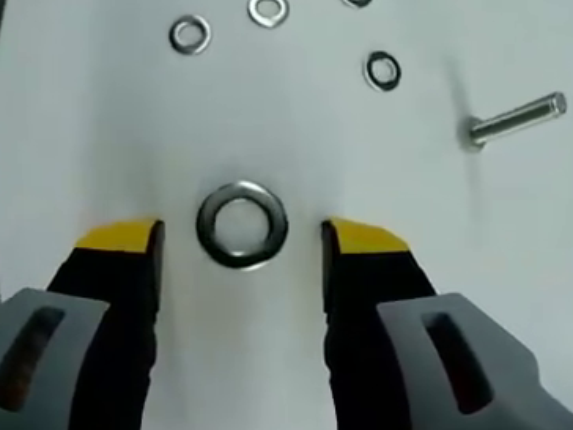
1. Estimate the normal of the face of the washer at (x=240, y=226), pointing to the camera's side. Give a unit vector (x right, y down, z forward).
(0.15, 0.08, -0.99)
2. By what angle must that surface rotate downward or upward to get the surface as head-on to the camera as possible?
Turn it upward by 6°
